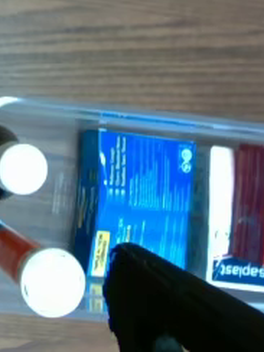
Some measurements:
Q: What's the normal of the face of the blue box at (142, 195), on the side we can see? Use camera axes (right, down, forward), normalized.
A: x=0.55, y=0.05, z=-0.84
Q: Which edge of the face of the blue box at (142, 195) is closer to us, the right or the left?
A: left
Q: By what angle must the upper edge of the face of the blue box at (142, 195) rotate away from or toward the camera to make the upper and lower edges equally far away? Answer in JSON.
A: {"turn": "away", "degrees": 6}
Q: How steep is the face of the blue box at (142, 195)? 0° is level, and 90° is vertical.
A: 1 degree
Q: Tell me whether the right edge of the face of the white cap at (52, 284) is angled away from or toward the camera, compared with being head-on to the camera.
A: away
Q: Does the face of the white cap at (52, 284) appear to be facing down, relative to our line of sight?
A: yes
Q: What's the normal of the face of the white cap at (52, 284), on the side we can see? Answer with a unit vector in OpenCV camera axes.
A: x=0.49, y=0.12, z=-0.86
